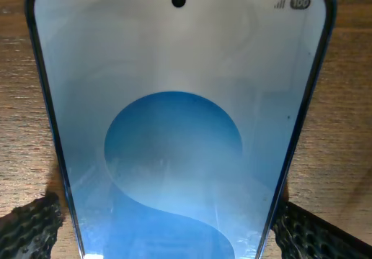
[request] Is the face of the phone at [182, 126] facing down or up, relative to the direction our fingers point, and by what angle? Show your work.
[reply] Normal (right, down, forward): (0.05, 0.44, -0.90)
Fingers: (-0.05, -0.44, 0.90)
Result: 0°
